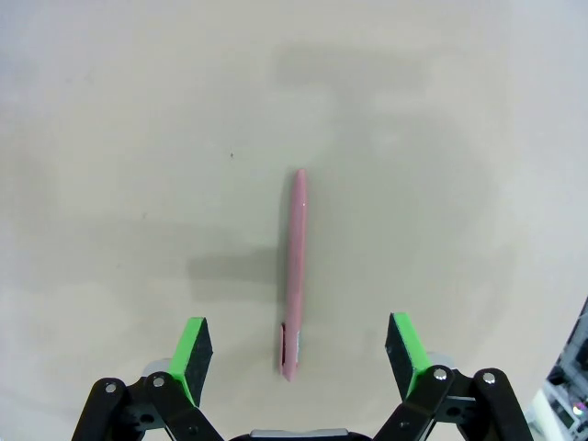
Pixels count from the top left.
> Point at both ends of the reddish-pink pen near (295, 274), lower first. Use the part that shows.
(289, 379) and (301, 169)
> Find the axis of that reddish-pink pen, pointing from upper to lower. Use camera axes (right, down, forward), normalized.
(-0.05, 0.96, 0.29)
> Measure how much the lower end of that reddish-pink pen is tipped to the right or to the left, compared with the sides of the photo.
left by 3 degrees
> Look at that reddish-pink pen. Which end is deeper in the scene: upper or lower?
lower
